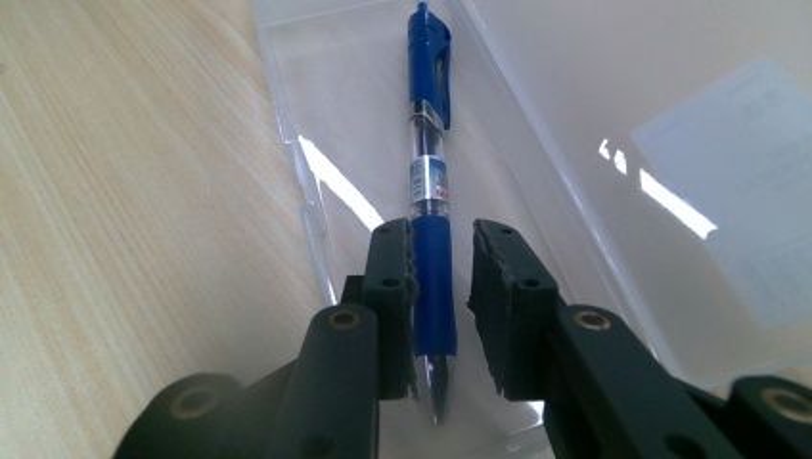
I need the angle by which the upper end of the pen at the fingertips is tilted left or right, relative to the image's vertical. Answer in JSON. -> {"direction": "left", "degrees": 2}
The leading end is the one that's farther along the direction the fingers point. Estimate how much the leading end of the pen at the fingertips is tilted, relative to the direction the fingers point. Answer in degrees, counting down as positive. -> -50
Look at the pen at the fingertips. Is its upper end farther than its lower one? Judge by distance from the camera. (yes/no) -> yes
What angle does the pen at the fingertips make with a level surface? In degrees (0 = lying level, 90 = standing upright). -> 1 degree
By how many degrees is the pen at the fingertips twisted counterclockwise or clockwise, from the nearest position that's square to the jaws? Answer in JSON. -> {"direction": "none", "degrees": 0}
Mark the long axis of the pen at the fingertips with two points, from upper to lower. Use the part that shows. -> x=426, y=2 and x=437, y=423
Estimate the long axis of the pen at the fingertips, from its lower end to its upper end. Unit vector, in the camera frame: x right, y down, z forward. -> (0.00, -0.92, 0.39)
